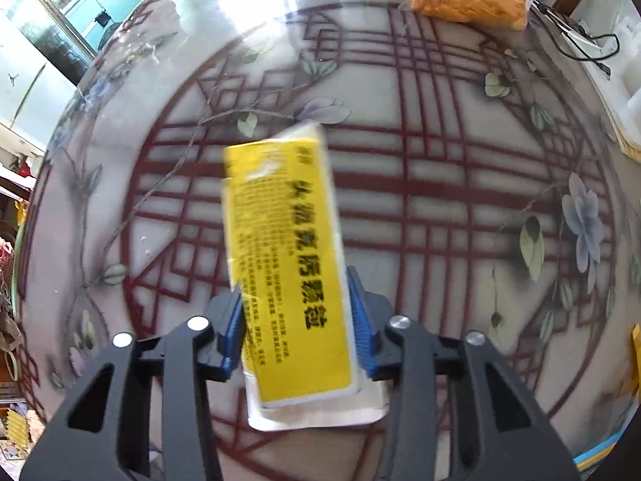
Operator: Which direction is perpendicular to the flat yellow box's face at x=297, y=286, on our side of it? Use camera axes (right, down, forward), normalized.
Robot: x=0.13, y=-0.14, z=-0.98
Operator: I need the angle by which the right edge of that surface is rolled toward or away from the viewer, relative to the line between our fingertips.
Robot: Away from the viewer by 3 deg.
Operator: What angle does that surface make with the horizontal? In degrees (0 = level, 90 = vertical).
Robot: 11 deg.
